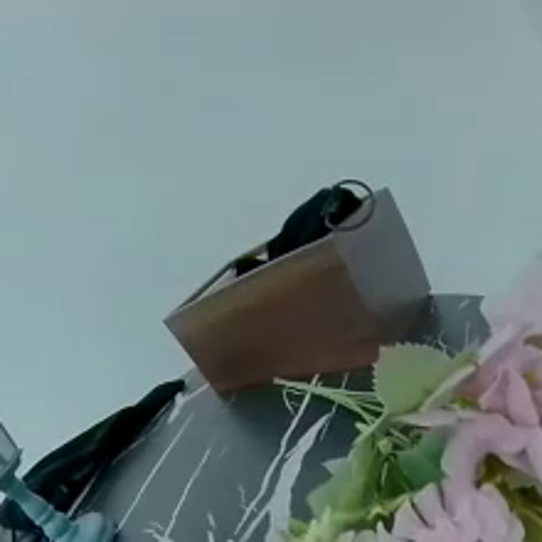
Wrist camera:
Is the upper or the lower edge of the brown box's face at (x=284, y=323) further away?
Lower.

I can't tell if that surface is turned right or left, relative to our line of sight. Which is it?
Left.

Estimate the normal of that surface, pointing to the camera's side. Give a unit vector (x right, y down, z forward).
(-0.48, 0.40, -0.78)

